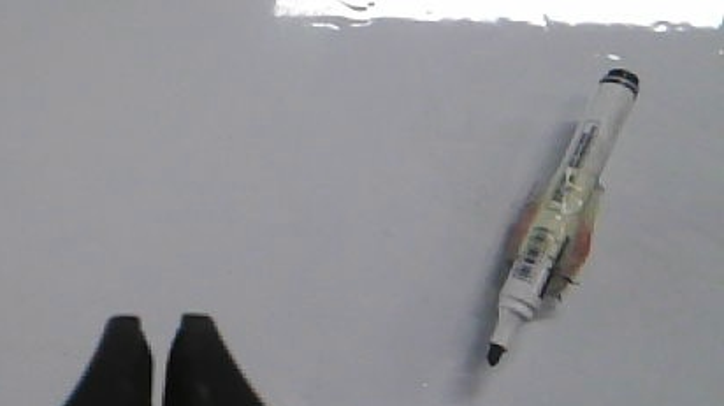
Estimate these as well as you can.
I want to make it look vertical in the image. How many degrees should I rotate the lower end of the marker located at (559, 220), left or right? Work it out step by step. Ends: lower (495, 366); upper (626, 70)
Result: Turn it right by 24°.
